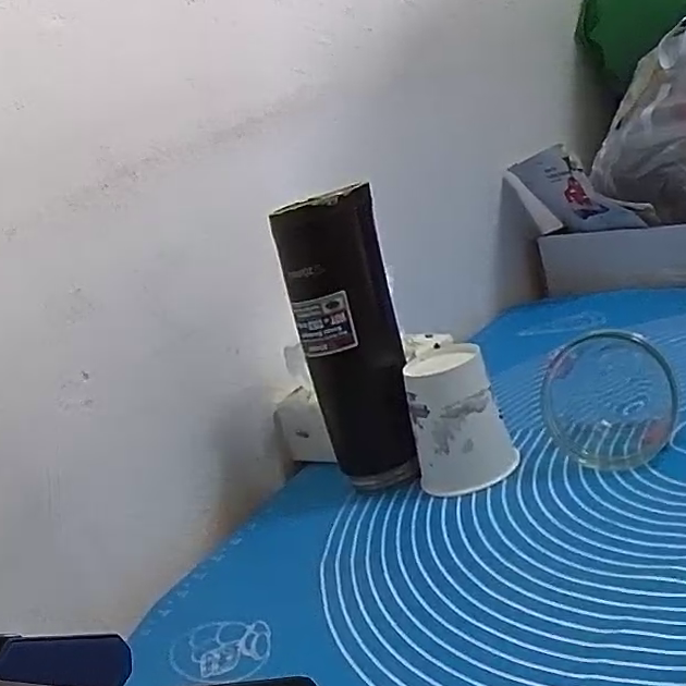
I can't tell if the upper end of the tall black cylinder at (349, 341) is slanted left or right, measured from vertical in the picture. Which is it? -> Left.
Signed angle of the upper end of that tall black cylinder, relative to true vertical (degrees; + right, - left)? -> 5
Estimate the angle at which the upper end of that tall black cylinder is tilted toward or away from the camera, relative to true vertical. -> 1° toward.
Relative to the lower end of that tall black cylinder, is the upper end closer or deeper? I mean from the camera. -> Closer.
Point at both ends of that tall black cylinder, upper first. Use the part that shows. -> (327, 192) and (382, 488)
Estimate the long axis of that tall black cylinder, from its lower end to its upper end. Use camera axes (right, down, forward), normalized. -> x=-0.22, y=-0.95, z=-0.23
